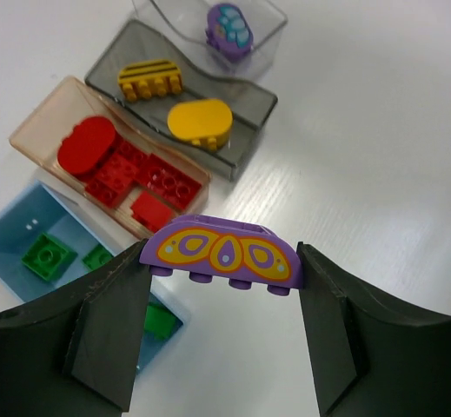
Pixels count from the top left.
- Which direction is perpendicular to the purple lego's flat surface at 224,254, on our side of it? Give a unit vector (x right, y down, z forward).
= (0.00, 0.10, -1.00)
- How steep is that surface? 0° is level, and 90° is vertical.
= 18°
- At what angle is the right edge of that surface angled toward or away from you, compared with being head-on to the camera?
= 0°
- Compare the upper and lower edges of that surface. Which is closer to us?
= the upper edge
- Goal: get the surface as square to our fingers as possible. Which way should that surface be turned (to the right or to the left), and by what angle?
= turn it 3° to the left
